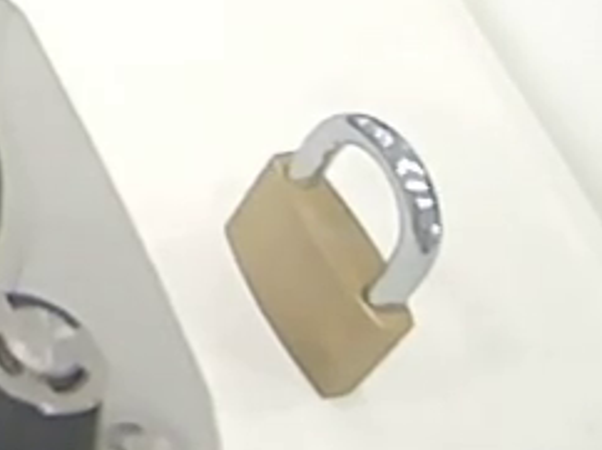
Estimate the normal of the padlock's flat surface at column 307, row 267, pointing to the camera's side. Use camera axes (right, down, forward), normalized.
[-0.80, 0.17, -0.58]

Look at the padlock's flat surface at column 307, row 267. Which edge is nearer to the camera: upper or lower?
Upper

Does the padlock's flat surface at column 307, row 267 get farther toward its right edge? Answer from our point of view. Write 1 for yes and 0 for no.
0

